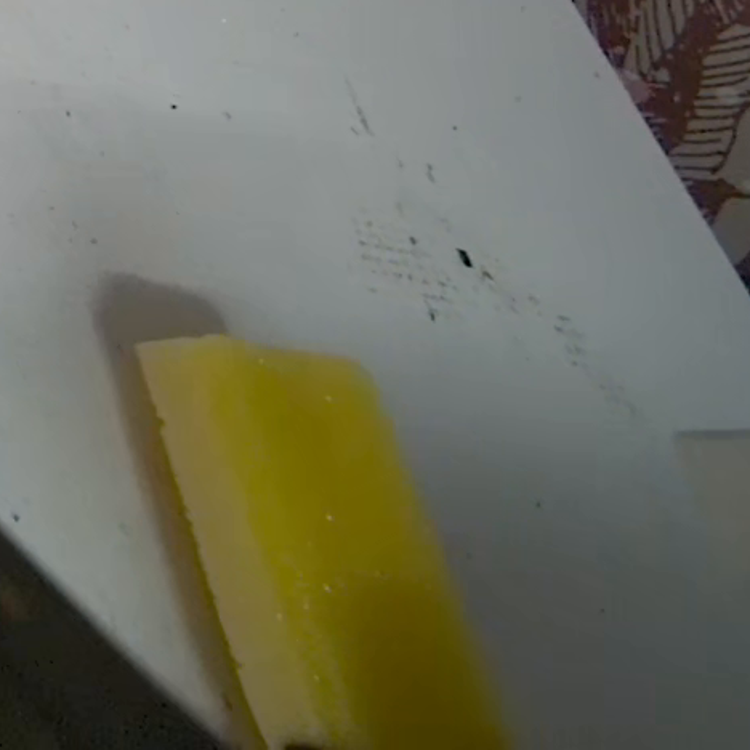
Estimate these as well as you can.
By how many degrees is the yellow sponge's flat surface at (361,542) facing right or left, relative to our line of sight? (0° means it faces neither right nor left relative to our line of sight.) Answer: 60° right
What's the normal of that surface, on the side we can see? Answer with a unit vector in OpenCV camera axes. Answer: x=0.86, y=-0.23, z=-0.45
